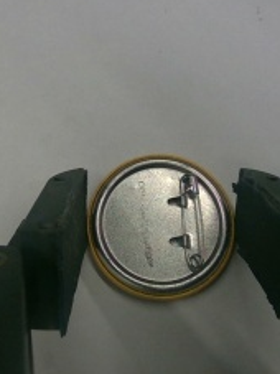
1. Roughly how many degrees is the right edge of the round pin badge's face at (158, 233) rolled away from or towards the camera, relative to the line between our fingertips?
Towards the camera by 2°
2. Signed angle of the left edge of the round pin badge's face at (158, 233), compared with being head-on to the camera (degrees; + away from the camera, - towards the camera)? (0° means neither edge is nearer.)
-3
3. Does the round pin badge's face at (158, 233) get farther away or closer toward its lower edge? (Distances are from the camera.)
Closer
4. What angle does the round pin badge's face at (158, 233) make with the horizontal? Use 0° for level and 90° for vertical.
0°
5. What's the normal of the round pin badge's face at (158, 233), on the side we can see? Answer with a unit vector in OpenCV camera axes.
(0.00, -0.33, -0.95)
